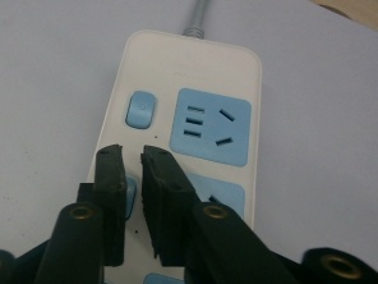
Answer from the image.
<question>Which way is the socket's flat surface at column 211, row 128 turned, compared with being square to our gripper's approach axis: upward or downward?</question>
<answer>Up</answer>
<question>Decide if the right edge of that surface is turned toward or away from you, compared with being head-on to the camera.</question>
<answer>Away</answer>
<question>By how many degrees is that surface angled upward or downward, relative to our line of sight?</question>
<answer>28° up</answer>
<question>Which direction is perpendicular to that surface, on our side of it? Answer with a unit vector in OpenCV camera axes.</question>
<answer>x=0.24, y=-0.40, z=-0.88</answer>
